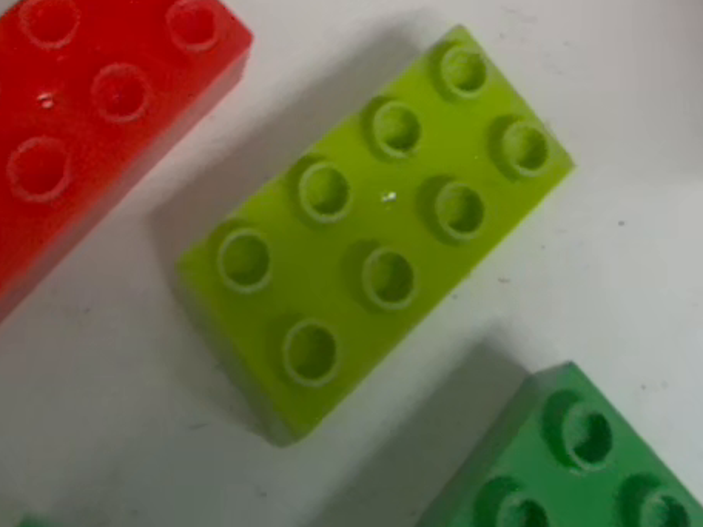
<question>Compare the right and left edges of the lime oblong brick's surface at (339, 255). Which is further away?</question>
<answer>Right.</answer>
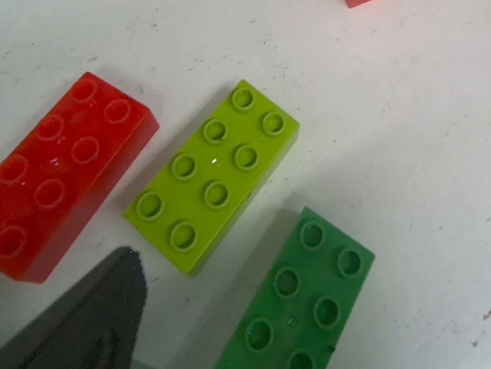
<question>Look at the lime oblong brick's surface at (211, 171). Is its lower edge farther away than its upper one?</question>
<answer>No.</answer>
